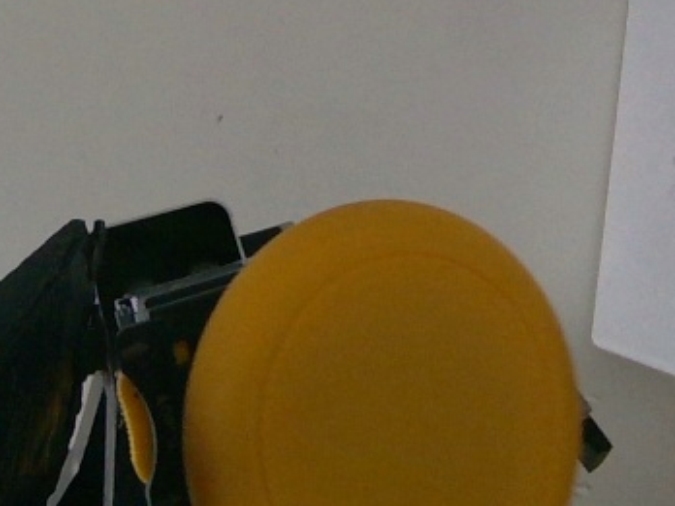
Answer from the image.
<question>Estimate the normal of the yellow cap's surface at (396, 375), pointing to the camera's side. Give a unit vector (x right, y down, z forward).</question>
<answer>x=0.06, y=0.05, z=-1.00</answer>
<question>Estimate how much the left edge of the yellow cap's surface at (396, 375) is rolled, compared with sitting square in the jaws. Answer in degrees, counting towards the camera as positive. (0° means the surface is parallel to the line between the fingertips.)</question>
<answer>2</answer>
